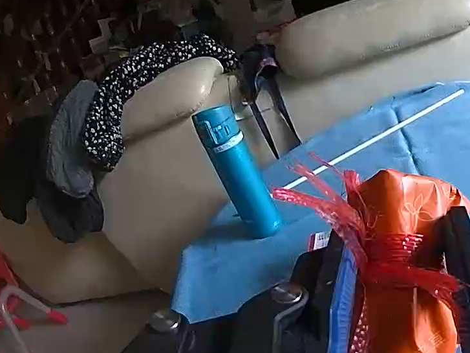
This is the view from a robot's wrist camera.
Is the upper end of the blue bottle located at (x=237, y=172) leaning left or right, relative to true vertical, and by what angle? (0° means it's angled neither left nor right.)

0 degrees

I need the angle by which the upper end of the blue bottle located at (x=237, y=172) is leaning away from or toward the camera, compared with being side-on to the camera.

toward by 24 degrees

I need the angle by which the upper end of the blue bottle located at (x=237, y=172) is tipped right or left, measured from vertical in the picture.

left by 26 degrees

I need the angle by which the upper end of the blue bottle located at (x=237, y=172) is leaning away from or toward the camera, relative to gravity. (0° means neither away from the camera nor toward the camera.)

toward by 1 degree

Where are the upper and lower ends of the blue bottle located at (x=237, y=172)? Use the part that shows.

(x=207, y=107) and (x=269, y=235)

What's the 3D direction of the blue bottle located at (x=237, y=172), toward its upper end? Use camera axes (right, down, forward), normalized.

(-0.41, -0.82, -0.41)

